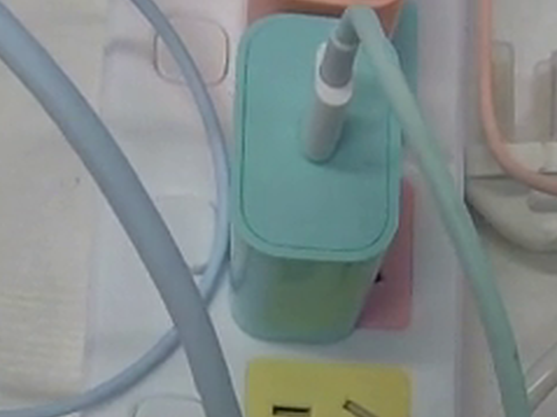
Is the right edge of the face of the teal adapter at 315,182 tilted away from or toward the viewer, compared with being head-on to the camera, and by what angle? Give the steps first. Normal (right, down, forward): (0.07, -0.38, -0.92)
Result: 7° away from the viewer.
